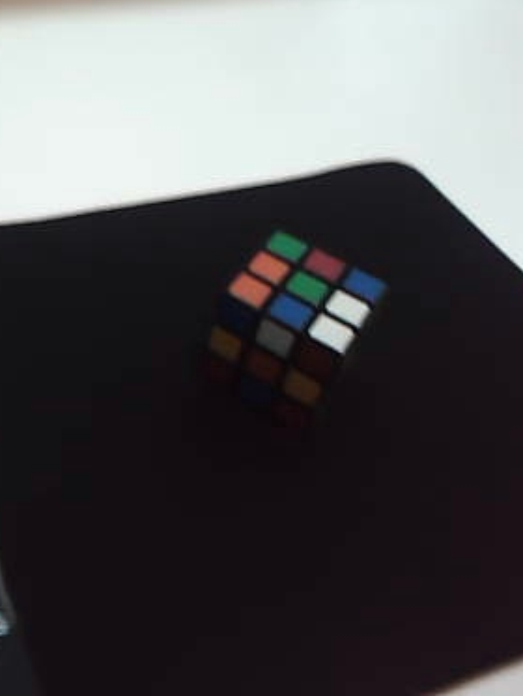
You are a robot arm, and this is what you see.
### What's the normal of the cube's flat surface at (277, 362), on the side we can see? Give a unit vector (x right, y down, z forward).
(-0.43, 0.57, -0.70)

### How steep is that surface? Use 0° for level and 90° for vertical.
89°.

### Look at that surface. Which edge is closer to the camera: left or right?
The right edge.

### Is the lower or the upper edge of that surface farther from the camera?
The lower edge.

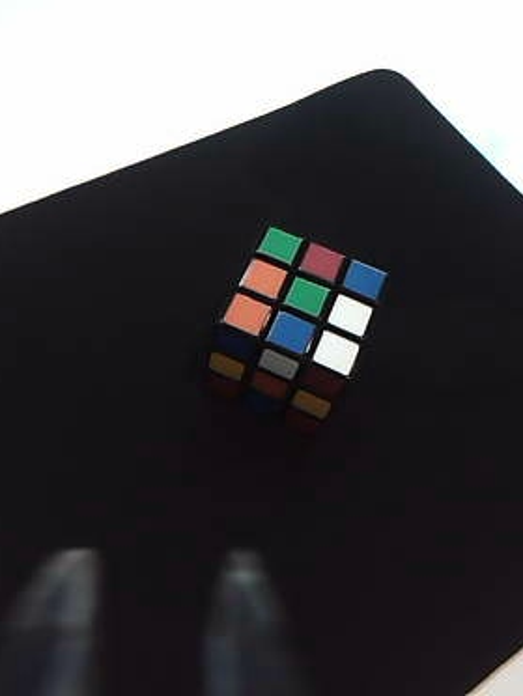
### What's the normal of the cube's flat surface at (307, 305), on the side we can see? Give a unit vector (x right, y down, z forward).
(0.17, -0.47, -0.87)

